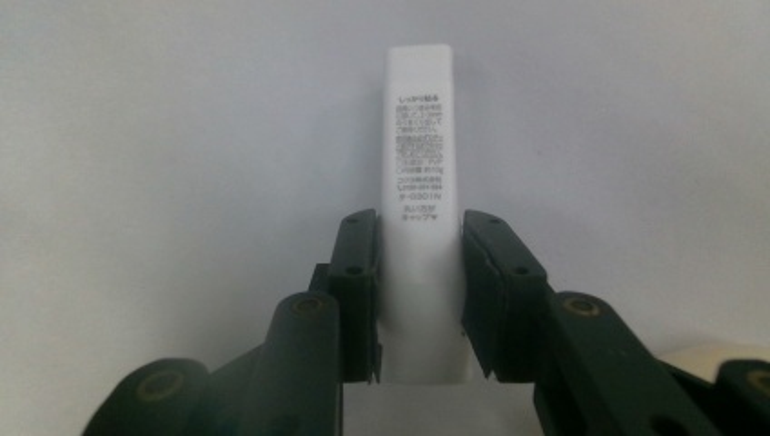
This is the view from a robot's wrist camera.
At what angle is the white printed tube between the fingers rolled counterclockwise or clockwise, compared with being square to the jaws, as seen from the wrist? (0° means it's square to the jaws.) 0°
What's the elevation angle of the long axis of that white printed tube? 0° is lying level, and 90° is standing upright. 2°
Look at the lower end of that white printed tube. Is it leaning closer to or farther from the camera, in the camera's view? Closer
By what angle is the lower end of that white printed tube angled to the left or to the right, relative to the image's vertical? Right by 1°
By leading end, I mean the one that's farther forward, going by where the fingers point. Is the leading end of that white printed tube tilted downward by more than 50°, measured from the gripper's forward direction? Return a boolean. False
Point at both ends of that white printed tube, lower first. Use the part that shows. column 424, row 383 and column 418, row 46
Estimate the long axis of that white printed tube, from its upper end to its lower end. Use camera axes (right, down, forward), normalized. (0.00, 0.99, -0.14)
